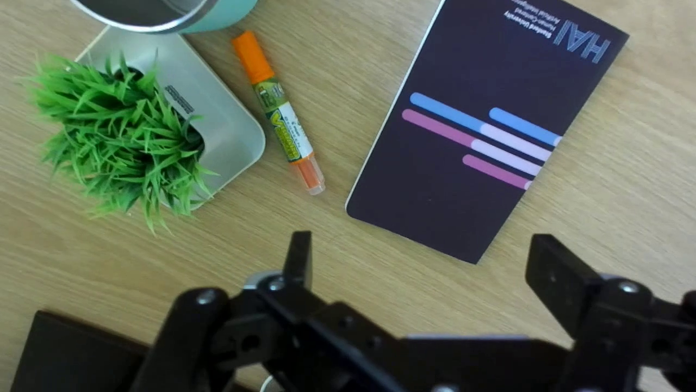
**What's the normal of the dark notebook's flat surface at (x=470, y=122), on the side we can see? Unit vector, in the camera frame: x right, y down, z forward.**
[-0.04, 0.39, -0.92]

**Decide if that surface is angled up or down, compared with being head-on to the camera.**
down

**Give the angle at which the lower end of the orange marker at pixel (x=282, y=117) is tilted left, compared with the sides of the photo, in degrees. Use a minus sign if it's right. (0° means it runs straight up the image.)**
-26

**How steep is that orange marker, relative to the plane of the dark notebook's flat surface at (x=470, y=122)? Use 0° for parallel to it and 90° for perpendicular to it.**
0 degrees

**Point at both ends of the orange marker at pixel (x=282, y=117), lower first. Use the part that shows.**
(x=319, y=193) and (x=240, y=34)

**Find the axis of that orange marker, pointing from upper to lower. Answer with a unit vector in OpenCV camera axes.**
[0.40, 0.85, 0.34]

